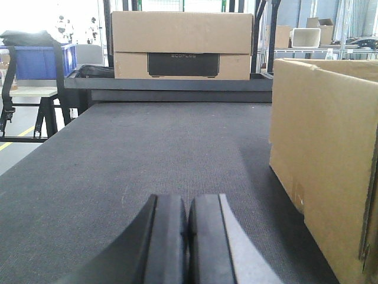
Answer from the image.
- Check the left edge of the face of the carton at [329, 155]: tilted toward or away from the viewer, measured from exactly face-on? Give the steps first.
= Normal (right, down, forward): (-1.00, 0.03, 0.03)
Result: Away.
